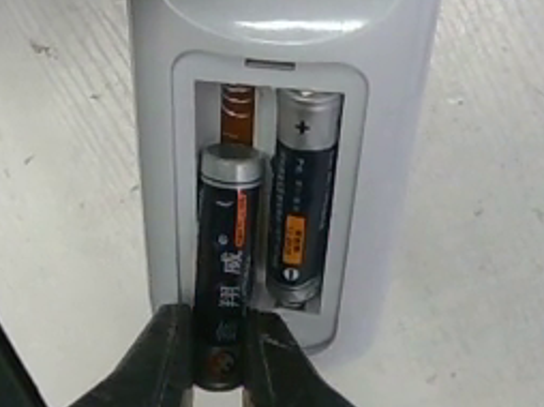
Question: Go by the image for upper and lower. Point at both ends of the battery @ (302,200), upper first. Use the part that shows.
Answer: (311,91) and (292,308)

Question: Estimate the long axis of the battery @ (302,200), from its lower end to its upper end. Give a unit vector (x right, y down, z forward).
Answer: x=0.05, y=-0.81, z=-0.58

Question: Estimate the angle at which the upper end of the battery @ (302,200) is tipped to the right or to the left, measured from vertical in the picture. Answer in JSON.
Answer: {"direction": "right", "degrees": 5}

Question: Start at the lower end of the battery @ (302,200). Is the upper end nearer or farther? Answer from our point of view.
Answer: nearer

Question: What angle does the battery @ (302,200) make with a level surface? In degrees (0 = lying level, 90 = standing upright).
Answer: 25 degrees

